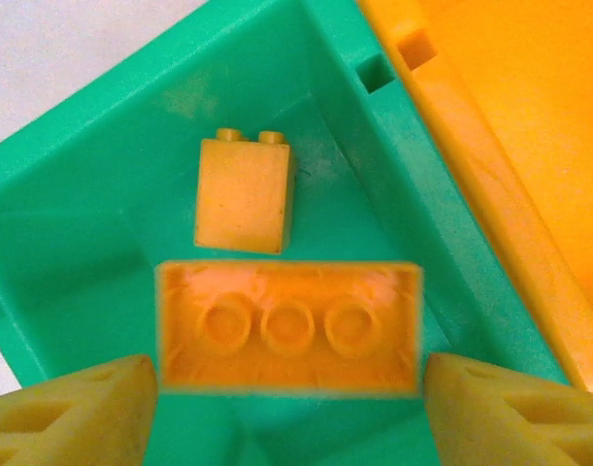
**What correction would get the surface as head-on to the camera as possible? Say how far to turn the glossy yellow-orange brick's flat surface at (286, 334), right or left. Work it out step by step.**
Normal (right, down, forward): x=0.03, y=0.04, z=-1.00
Result: 0°.

